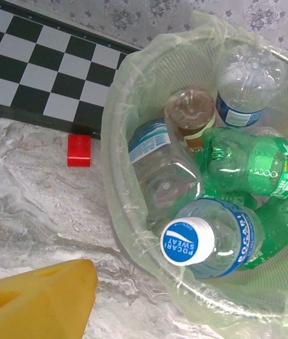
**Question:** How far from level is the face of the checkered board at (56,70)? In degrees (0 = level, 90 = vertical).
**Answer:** 1 deg.

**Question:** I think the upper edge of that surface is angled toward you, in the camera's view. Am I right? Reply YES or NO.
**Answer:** NO

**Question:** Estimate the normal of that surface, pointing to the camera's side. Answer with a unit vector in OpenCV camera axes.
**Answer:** x=0.18, y=-0.33, z=-0.93

